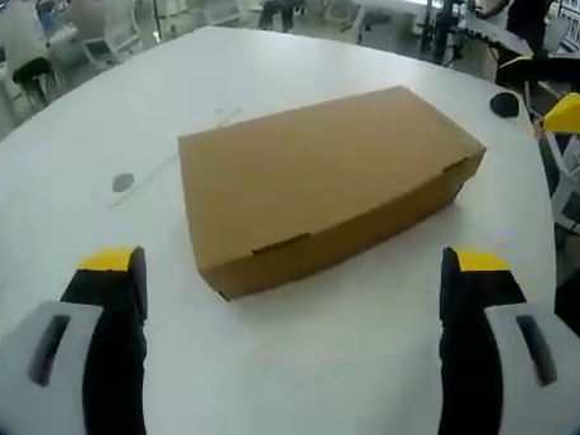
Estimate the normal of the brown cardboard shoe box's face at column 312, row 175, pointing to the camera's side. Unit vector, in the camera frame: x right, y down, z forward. [-0.04, -0.57, -0.82]
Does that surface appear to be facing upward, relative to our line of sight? Yes.
